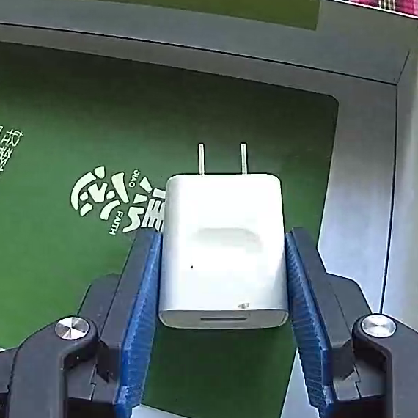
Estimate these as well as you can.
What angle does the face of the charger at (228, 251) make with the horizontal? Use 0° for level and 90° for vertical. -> 1 deg
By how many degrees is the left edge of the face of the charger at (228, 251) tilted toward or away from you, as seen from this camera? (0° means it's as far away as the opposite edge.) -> away from me by 1 deg
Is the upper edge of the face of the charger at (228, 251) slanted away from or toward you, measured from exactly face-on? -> away from me
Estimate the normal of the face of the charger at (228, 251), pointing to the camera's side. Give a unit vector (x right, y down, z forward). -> (-0.05, -0.46, -0.89)
